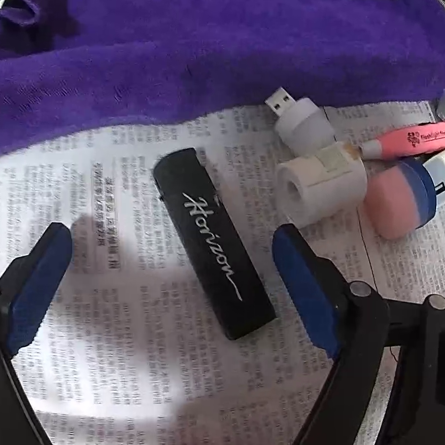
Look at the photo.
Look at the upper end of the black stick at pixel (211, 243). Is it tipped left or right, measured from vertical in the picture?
Left
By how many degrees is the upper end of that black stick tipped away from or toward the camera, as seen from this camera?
Away from the camera by 5°
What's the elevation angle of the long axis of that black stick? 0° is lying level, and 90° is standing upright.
0°
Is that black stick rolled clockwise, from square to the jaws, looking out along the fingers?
No
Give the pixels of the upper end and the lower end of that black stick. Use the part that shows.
(169, 153) and (254, 331)
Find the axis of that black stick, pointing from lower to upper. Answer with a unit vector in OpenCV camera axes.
x=-0.44, y=-0.89, z=0.12
